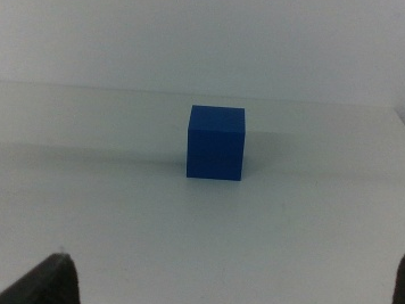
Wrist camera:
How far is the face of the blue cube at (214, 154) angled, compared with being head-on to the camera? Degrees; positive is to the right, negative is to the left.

-2

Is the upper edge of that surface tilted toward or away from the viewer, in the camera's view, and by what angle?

toward the viewer by 32 degrees

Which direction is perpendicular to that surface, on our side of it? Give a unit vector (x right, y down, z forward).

(-0.05, 0.53, -0.85)

